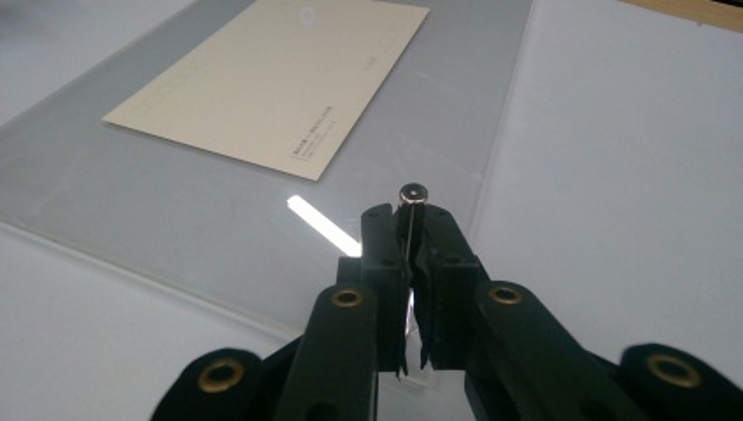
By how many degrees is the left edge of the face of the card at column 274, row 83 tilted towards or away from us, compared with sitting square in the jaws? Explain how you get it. Normal (right, down, forward): (-0.02, -0.62, -0.79)
Line between the fingertips: (1.00, 0.01, 0.01)
Result: 2 degrees away.
